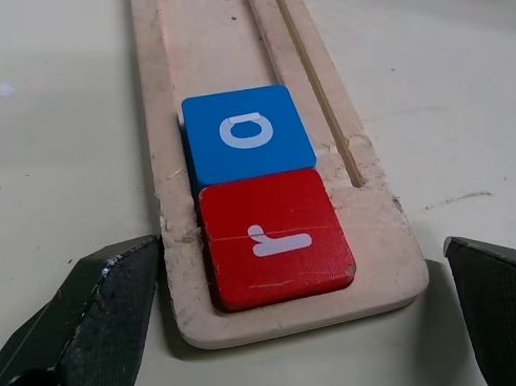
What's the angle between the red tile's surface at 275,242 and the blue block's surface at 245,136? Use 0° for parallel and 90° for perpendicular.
3°
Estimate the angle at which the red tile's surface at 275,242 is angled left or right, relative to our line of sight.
Right by 5°
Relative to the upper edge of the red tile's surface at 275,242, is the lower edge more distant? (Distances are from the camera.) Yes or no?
No
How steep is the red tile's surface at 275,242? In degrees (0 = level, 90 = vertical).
1°
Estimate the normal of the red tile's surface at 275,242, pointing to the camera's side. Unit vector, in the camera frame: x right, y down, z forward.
(0.03, -0.54, -0.84)
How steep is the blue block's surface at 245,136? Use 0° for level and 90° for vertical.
3°
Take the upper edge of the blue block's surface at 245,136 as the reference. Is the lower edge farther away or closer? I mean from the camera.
Closer
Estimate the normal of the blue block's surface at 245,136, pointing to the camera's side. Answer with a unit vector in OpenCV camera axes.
(0.00, -0.58, -0.82)
